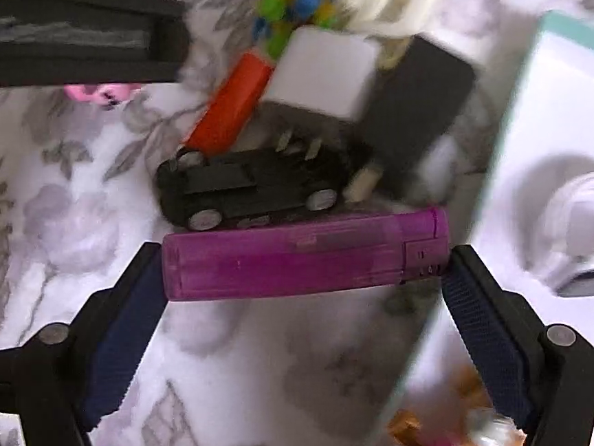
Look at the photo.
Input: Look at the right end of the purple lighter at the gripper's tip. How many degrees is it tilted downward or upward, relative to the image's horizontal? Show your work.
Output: Ends: right 449,239; left 162,269
Result: up by 6°
